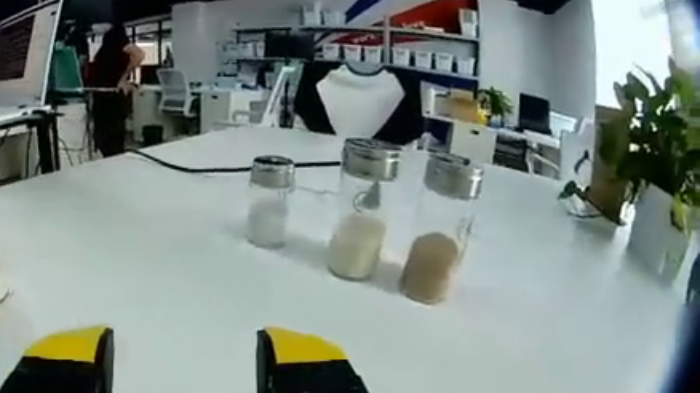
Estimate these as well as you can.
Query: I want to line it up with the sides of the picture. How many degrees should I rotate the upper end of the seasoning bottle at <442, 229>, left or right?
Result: Turn it left by 14°.
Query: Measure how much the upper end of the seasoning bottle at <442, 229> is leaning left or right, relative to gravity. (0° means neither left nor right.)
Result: Left by 1°.
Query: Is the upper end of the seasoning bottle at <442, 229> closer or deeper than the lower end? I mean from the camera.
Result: Closer.
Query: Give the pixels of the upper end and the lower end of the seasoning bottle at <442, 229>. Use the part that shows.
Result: <456, 155> and <419, 301>
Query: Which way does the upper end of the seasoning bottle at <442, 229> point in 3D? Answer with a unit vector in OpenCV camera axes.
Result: [0.13, -0.95, -0.29]
